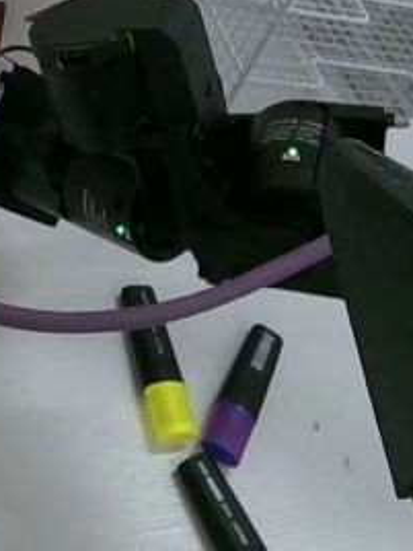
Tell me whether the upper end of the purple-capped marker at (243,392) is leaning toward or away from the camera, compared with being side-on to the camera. Away
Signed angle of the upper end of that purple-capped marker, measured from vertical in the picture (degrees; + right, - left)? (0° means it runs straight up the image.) 21
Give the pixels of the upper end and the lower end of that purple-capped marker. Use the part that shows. (268,327) and (218,460)
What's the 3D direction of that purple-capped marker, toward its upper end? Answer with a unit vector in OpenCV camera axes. (0.33, -0.63, 0.70)
